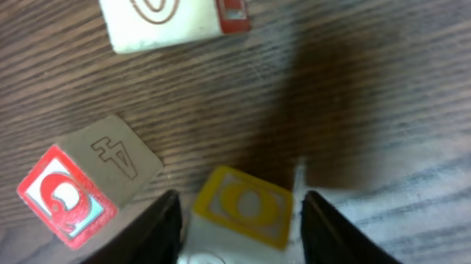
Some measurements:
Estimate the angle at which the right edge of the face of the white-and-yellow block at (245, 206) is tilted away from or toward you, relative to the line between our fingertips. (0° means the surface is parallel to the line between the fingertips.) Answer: away from me by 12°
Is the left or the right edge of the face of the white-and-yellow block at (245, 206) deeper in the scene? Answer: the right edge
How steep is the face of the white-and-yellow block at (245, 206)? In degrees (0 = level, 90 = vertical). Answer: 85°
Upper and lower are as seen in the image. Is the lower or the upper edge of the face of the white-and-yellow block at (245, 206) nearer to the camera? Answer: the lower edge
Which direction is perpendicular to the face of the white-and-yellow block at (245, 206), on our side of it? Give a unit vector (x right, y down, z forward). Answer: x=0.20, y=-0.84, z=-0.50
